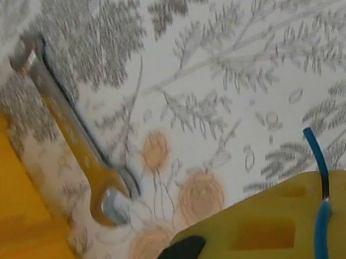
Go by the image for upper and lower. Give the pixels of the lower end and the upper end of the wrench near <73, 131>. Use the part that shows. <128, 220> and <16, 37>
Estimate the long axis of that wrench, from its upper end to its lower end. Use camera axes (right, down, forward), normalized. x=0.53, y=0.71, z=-0.46
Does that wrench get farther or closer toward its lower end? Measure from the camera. closer
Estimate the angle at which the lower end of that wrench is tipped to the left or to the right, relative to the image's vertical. 31 degrees to the right
